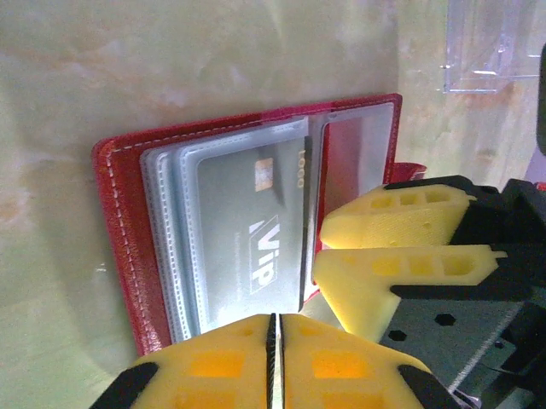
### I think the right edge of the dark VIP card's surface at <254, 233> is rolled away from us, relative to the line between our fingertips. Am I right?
yep

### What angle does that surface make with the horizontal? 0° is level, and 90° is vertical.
5°

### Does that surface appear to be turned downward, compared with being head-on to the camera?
yep

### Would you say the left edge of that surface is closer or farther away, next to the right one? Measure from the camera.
closer

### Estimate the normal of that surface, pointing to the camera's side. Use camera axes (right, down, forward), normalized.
(0.74, 0.26, -0.62)

